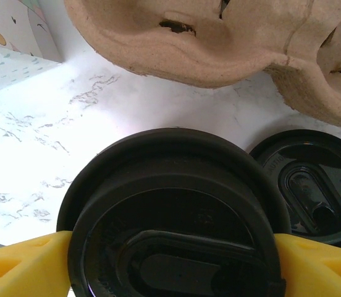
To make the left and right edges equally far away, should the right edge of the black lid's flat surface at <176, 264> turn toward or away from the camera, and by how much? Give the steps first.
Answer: Normal (right, down, forward): (-0.06, 0.15, -0.99)
Result: turn it 2° away from the camera
